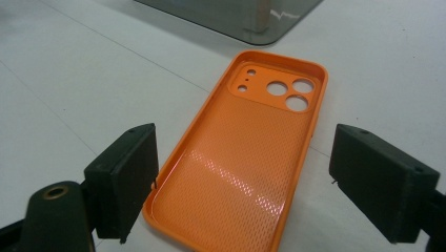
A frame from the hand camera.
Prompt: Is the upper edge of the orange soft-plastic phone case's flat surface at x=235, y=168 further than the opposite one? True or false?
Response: True.

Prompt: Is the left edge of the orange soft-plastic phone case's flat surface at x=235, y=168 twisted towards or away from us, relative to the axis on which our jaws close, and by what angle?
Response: 5 degrees away.

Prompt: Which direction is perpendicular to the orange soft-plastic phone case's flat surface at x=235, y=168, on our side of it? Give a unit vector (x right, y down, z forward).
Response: x=-0.08, y=-0.59, z=-0.80

